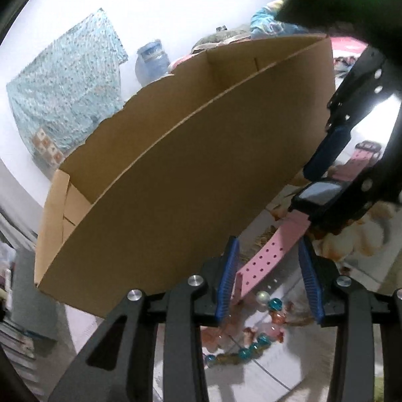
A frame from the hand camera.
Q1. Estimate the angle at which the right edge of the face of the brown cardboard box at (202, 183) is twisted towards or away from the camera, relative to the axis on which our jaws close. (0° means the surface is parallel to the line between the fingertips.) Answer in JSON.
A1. {"direction": "away", "degrees": 46}

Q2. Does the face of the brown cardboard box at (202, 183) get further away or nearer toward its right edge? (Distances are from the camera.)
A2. further away

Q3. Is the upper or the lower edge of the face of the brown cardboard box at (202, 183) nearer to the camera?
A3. upper

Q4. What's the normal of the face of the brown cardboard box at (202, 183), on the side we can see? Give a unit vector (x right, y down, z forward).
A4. x=0.52, y=0.45, z=-0.73

